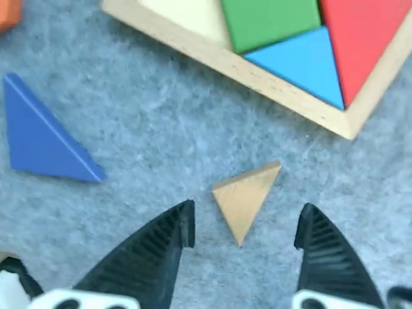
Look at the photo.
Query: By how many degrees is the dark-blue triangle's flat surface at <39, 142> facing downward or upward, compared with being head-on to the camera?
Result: down by 15°
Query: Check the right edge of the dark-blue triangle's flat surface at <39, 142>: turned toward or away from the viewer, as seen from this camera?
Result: toward
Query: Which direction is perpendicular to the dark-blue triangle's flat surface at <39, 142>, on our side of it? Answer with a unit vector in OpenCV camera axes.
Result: [-0.12, 0.25, -0.96]
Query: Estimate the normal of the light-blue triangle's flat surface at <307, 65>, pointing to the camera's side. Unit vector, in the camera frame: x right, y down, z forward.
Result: [-0.11, 0.30, -0.95]
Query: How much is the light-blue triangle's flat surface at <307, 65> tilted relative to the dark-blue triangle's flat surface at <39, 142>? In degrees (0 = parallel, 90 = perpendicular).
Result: 3°
